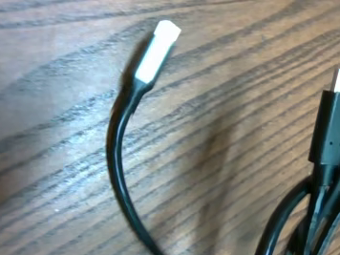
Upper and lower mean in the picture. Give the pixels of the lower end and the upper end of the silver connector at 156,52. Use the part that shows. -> 142,81 and 171,22
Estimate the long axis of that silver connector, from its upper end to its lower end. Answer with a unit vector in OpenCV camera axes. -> x=-0.39, y=0.89, z=-0.24
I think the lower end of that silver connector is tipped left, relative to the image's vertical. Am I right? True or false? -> true
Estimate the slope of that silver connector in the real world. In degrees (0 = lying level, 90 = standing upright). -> 1°
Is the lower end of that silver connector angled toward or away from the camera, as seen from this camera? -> toward
